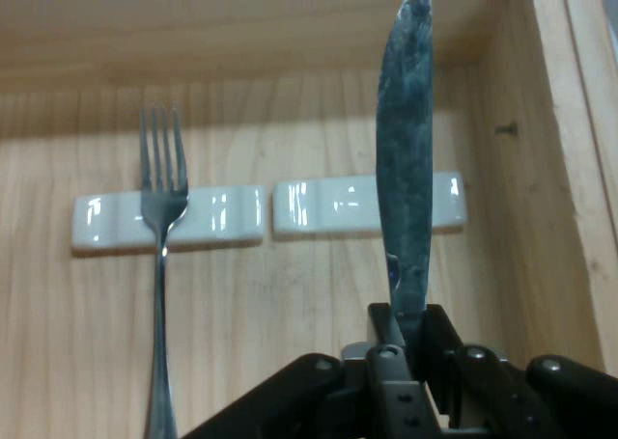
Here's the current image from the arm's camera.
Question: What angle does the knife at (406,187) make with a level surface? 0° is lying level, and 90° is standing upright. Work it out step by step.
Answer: Ends: lower (409,364); upper (404,0)
Axis, upper to lower (right, down, forward): x=0.05, y=0.98, z=0.18
Up: x=-0.04, y=-0.31, z=-0.95
Result: 28 degrees

